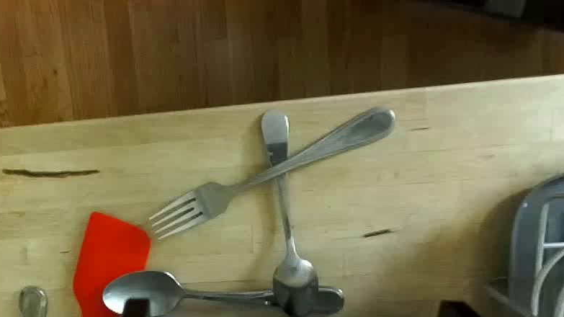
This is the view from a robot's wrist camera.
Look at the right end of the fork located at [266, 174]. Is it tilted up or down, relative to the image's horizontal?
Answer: up
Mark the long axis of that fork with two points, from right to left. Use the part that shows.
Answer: [394, 115] and [150, 228]
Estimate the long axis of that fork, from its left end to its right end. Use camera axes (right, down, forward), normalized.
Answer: x=0.91, y=-0.41, z=0.01
